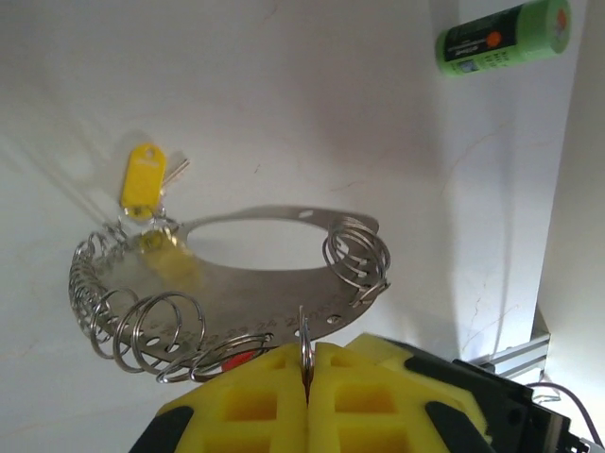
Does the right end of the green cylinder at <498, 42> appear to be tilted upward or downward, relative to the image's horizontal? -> up
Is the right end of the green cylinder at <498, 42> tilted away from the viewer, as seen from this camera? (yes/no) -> no
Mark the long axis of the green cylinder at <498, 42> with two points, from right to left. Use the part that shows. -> <570, 25> and <436, 57>
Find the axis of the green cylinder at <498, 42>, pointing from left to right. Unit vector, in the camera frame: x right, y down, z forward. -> x=0.61, y=0.15, z=-0.78
